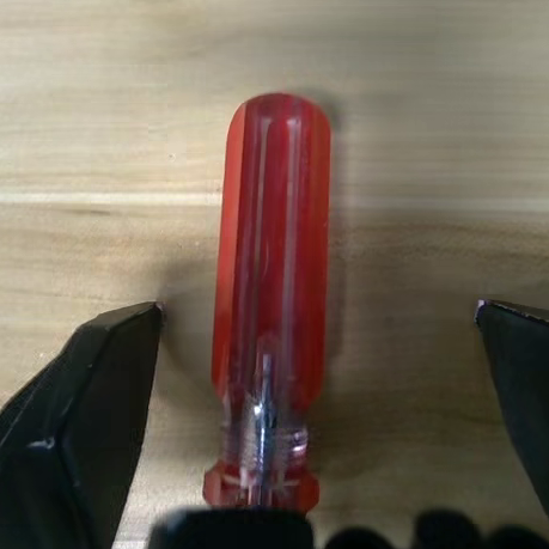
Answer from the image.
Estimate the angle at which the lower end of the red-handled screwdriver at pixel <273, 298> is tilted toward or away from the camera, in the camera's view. 10° toward the camera.
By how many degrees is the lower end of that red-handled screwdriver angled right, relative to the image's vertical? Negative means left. -2
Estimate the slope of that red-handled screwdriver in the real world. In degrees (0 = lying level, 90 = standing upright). 1°.
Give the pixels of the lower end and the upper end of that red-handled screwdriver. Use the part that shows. <264, 510> and <282, 93>
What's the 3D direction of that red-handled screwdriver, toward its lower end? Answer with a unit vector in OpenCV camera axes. x=-0.04, y=0.98, z=-0.20
